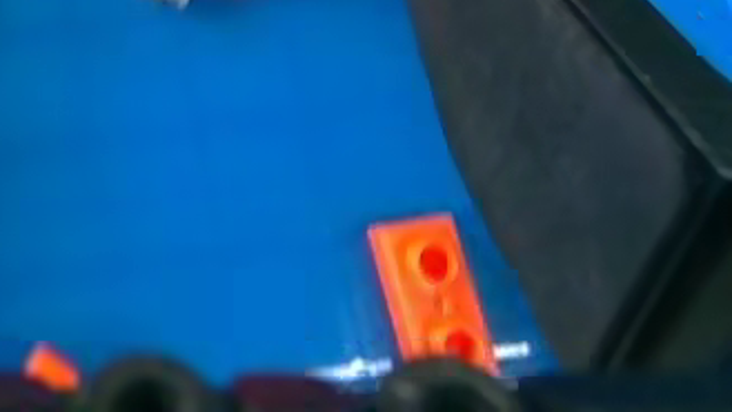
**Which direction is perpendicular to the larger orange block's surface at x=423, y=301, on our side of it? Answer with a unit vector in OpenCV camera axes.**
x=0.26, y=-0.12, z=-0.96

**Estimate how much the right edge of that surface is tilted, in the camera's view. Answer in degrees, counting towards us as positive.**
-18

